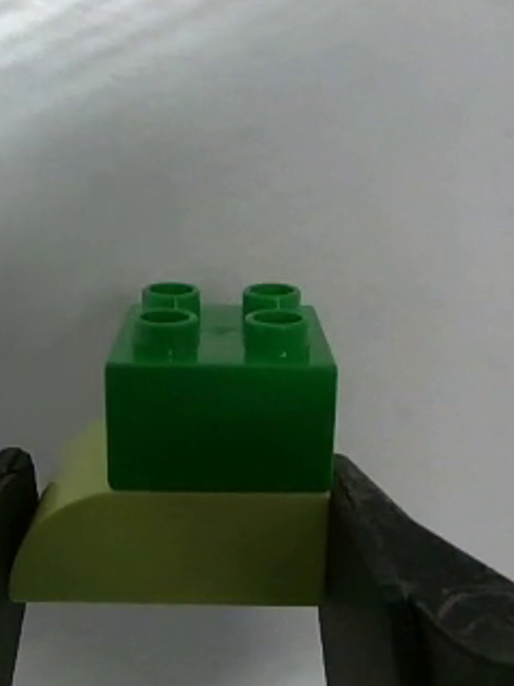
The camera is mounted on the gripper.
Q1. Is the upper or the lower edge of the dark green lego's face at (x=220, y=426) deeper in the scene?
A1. lower

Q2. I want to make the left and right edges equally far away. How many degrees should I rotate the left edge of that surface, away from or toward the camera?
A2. 0 degrees

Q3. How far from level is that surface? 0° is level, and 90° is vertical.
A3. 12 degrees

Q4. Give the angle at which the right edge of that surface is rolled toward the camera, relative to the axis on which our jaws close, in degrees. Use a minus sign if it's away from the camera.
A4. 1

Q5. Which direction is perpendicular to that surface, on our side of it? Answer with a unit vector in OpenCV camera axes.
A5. x=0.04, y=0.30, z=-0.95

